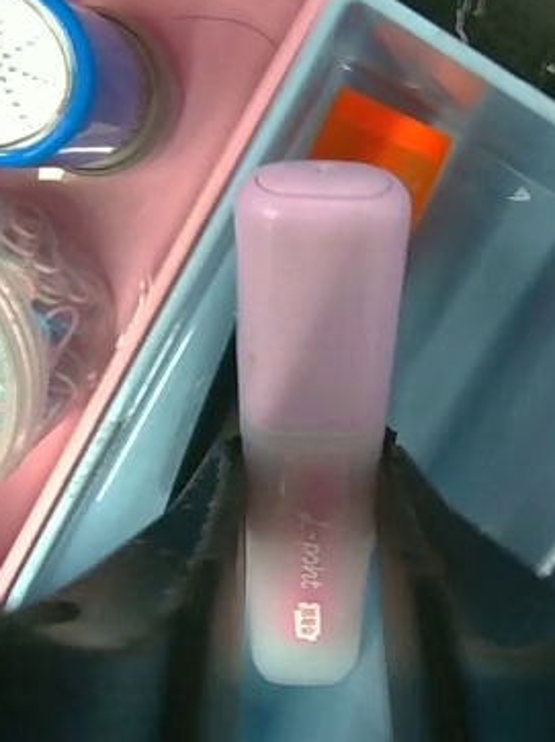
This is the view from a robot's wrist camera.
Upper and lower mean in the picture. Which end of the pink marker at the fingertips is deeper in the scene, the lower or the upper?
lower
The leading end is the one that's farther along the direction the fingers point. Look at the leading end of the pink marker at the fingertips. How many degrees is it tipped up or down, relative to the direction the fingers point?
73° up
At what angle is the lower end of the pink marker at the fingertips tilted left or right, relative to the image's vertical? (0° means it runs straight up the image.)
3° left
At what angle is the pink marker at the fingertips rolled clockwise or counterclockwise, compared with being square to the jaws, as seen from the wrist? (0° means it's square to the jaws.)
4° clockwise
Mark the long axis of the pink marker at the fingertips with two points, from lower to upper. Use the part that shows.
(300, 684) and (328, 161)
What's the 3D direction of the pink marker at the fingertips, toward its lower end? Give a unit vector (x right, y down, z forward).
x=-0.02, y=0.84, z=0.55
